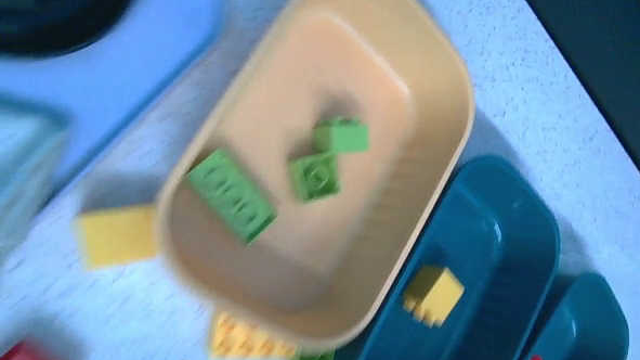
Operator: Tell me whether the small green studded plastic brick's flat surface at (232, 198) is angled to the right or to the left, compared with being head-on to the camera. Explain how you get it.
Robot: Normal (right, down, forward): (0.40, 0.04, -0.92)
Result: To the right.
